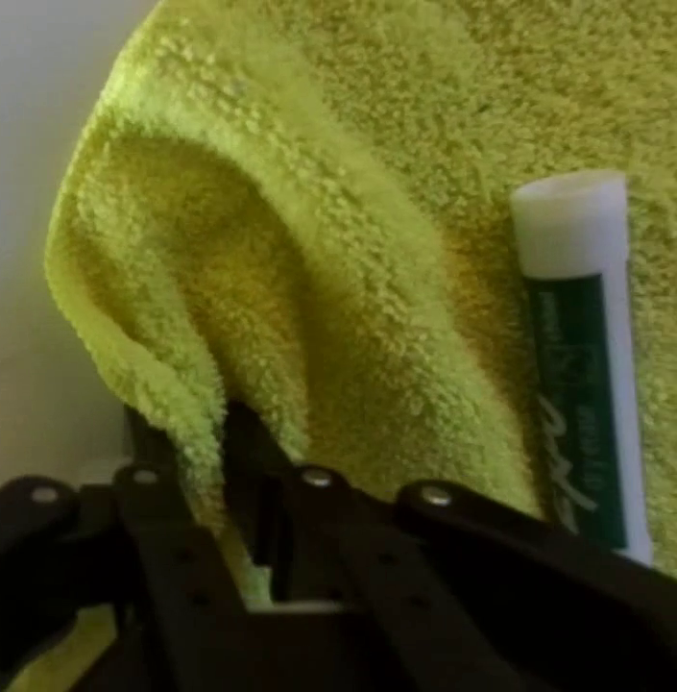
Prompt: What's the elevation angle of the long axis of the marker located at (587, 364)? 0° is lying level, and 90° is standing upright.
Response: 0 deg

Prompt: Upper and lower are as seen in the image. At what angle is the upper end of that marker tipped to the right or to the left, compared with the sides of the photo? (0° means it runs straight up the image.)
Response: 4 deg left

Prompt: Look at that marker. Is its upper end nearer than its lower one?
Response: Yes

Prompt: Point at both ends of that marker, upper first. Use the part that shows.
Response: (573, 172) and (602, 561)

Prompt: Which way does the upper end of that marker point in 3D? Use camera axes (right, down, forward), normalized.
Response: [-0.15, -0.93, -0.34]

